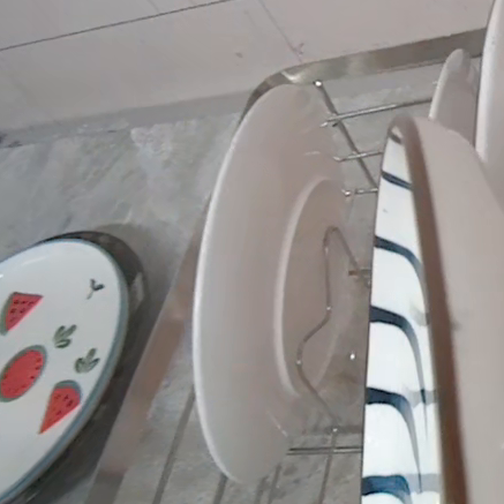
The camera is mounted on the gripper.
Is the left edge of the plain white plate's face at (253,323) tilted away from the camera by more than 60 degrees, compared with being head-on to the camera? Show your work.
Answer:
Normal (right, down, forward): x=0.75, y=0.06, z=-0.66
Result: nope
